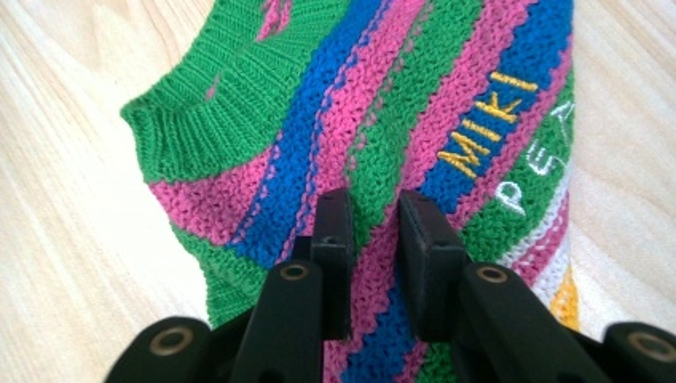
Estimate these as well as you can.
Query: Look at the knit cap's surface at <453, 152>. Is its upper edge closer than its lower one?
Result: no
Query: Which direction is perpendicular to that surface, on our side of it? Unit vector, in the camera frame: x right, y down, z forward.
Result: x=-0.06, y=-0.08, z=-1.00
